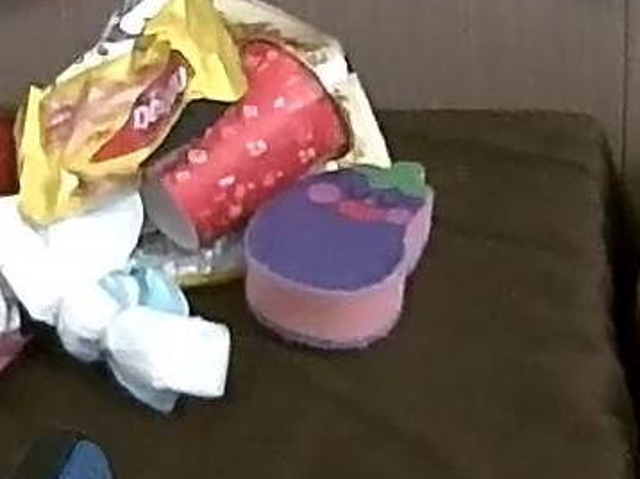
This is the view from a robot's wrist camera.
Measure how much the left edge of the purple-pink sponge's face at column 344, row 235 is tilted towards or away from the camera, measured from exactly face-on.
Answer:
towards by 5°
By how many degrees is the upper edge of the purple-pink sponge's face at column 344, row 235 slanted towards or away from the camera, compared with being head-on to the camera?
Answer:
away by 56°
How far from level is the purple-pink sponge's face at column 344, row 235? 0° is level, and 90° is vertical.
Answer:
7°
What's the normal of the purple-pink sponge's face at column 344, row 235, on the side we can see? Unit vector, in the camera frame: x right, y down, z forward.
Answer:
x=0.04, y=-0.82, z=-0.57
